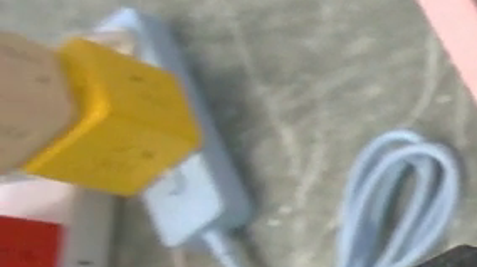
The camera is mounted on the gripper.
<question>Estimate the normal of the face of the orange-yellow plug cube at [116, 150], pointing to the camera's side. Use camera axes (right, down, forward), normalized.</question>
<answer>x=0.28, y=0.74, z=-0.61</answer>
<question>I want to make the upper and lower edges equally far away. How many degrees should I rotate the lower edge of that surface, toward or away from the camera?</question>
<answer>Turn it toward the camera by 50°.</answer>
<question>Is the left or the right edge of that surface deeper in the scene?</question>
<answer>Right.</answer>
